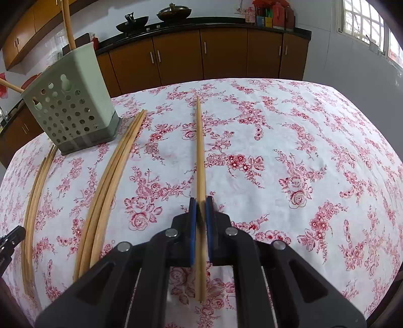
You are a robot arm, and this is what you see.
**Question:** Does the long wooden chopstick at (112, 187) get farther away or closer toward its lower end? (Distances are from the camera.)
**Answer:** Closer.

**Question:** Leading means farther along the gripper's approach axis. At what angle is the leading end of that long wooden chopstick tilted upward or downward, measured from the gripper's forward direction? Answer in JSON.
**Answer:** {"direction": "up", "degrees": 37}

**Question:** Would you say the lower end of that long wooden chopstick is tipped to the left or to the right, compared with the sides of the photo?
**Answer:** Left.

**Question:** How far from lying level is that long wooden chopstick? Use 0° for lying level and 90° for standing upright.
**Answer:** 0 deg.

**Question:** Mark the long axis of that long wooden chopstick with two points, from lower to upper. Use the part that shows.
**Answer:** (94, 268) and (146, 110)

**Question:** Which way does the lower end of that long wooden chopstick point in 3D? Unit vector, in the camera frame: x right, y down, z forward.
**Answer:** x=-0.02, y=0.78, z=-0.62

